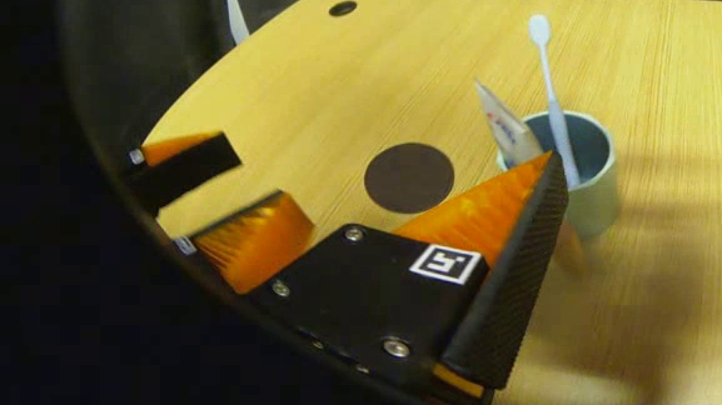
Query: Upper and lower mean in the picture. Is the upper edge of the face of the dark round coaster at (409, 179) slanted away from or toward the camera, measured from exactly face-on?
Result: Away from the camera.
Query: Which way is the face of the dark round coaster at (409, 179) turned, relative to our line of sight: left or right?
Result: Left.
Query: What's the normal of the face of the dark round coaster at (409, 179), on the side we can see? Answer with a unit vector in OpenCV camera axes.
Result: (-0.46, -0.45, -0.77)
